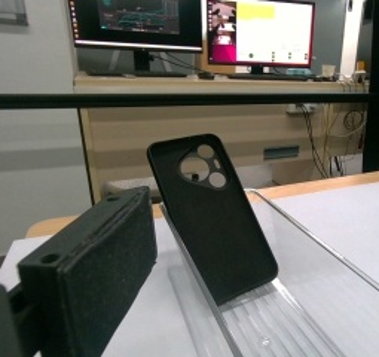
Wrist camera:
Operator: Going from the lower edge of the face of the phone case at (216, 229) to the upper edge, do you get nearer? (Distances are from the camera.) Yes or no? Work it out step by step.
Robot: Normal (right, down, forward): [0.16, -0.46, -0.87]
Result: No
